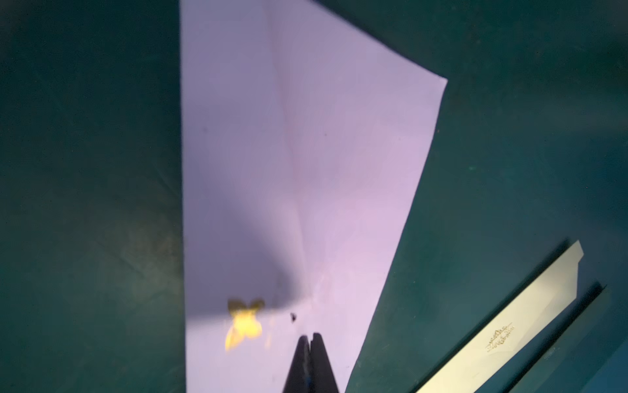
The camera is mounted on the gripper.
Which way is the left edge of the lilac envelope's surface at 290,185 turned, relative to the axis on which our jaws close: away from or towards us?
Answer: towards
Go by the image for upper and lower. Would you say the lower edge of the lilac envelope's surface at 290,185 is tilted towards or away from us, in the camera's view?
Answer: away
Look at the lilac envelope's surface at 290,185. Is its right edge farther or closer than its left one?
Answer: farther
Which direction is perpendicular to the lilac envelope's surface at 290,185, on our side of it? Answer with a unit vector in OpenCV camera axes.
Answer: [0.31, 0.34, -0.89]
